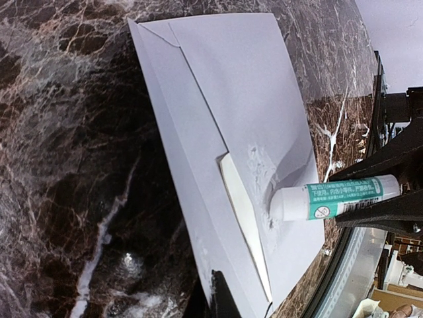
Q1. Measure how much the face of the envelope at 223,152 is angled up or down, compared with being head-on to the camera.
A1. down by 1°

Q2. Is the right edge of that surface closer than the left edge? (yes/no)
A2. no

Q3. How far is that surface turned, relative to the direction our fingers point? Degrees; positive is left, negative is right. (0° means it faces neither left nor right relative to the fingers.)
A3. -39

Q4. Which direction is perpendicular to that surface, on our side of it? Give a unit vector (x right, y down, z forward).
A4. x=0.61, y=0.03, z=-0.79

